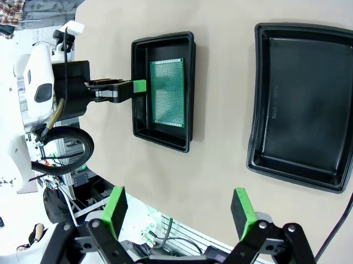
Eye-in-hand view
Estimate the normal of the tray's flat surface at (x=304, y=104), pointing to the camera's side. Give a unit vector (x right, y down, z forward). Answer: x=-0.62, y=0.22, z=-0.75
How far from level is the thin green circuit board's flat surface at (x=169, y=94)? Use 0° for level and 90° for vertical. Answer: 0 degrees
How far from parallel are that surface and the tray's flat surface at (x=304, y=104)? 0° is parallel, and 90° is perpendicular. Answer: 1 degree
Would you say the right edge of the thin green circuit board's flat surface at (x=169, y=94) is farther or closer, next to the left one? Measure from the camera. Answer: closer
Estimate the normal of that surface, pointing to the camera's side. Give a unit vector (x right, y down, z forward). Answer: x=-0.64, y=0.22, z=-0.74
